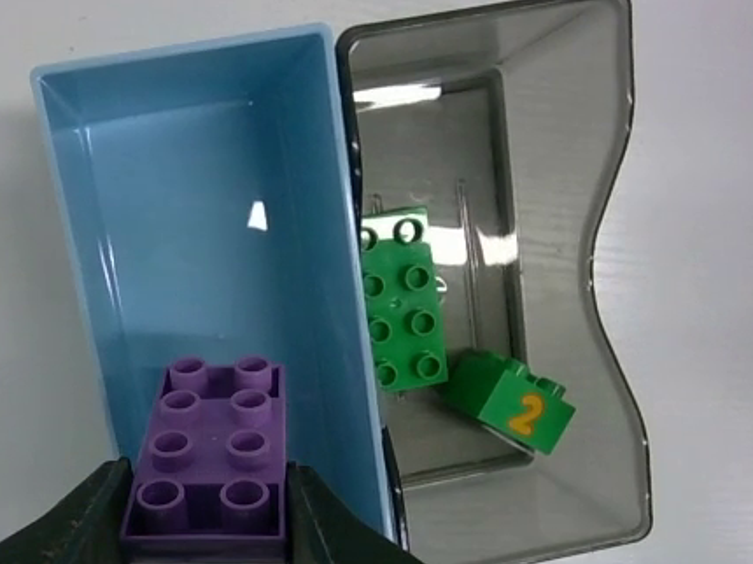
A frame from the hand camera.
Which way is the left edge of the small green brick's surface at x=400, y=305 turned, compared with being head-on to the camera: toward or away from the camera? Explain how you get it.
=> Normal (right, down, forward): x=0.28, y=0.04, z=-0.96
Result: Toward the camera
